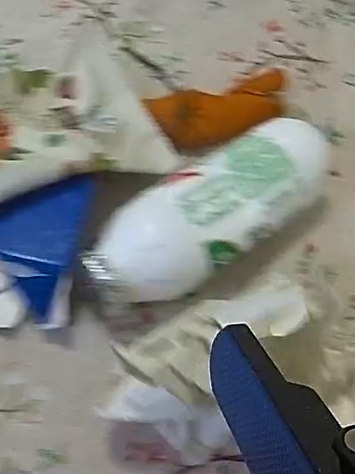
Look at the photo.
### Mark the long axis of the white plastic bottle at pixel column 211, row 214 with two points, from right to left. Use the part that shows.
column 324, row 137 and column 95, row 288

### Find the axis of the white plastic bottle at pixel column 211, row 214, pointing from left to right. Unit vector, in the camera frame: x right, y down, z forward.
x=0.77, y=-0.49, z=0.40

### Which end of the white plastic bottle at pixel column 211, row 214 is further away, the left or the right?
the right end

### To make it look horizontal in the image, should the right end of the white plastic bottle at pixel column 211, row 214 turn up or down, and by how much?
turn it down by 33 deg

